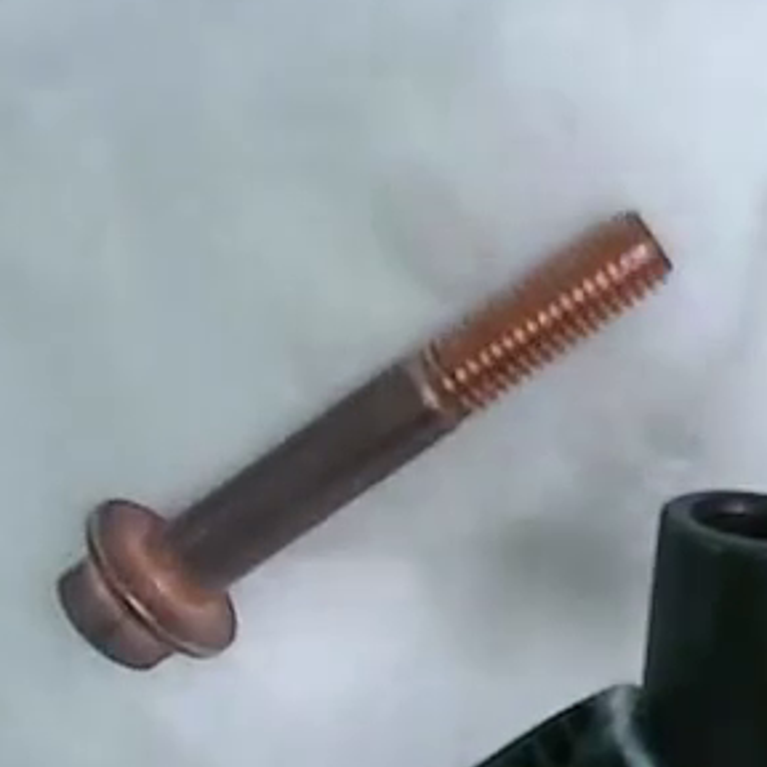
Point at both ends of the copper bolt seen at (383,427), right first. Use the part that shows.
(652,235) and (87,638)
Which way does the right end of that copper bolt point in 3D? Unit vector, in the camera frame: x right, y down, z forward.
x=0.78, y=-0.59, z=-0.20
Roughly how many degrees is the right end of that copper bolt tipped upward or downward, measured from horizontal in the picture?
Up by 35 deg
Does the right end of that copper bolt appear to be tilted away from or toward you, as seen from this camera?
Toward
